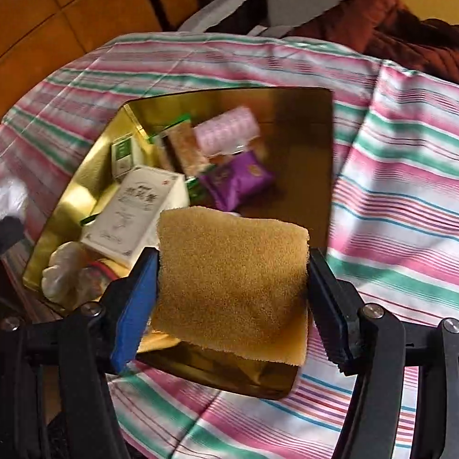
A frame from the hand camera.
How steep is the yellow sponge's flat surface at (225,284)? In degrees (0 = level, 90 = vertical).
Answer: 20 deg
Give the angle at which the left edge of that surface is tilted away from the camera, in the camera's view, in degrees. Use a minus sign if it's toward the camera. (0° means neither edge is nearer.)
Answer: 6
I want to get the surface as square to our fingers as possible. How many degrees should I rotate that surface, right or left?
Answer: turn it 7 deg right
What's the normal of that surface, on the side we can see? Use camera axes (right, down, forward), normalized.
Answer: [-0.10, -0.17, -0.98]
